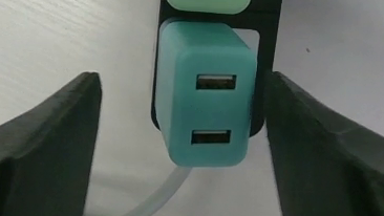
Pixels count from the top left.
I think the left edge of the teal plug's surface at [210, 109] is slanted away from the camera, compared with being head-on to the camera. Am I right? No.
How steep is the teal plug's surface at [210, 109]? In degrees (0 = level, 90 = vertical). 4°.
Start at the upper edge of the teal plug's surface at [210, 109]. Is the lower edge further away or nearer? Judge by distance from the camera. Further away.
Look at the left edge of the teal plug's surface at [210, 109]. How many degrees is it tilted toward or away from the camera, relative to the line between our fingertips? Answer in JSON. {"direction": "toward", "degrees": 5}
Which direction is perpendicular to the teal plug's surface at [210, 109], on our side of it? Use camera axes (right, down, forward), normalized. x=0.11, y=0.40, z=-0.91
